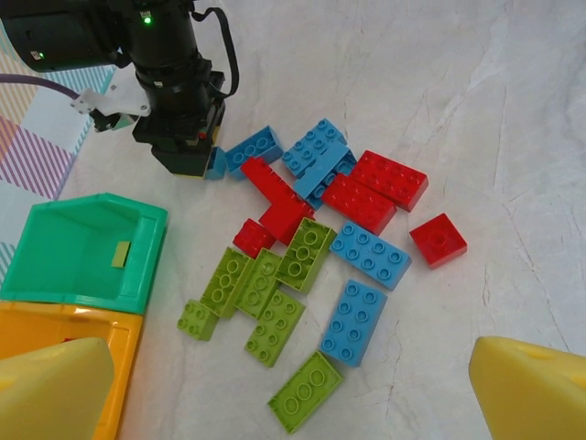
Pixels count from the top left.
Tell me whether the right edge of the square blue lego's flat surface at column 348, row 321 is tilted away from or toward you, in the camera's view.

toward

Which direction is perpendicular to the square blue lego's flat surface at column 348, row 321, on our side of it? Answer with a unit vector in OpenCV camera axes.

[-0.41, -0.34, -0.85]

